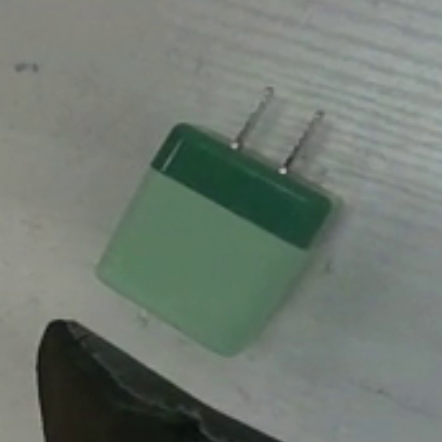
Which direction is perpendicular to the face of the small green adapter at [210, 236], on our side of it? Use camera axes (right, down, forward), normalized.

(-0.20, 0.02, -0.98)

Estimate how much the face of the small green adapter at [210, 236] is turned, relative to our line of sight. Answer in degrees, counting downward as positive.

2

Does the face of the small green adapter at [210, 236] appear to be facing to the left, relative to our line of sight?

yes

